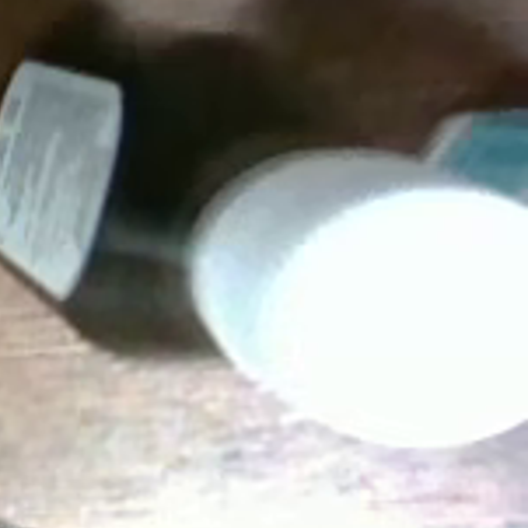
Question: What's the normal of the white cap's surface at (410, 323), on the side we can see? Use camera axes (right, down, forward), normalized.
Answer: x=0.40, y=0.27, z=-0.88

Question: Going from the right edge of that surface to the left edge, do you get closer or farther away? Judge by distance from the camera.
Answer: closer

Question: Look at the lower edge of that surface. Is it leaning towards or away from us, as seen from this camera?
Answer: away

